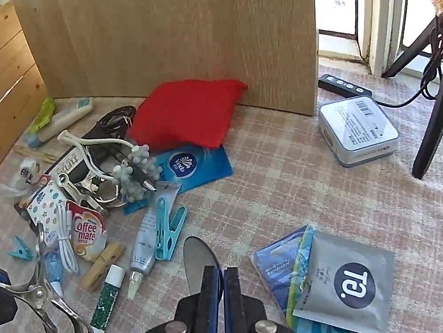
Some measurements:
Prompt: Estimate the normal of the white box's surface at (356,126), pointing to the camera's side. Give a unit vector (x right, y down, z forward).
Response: x=-0.24, y=-0.58, z=-0.78

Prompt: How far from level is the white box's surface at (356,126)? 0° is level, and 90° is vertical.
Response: 1 deg

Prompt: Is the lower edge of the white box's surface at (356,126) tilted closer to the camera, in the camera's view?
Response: Yes

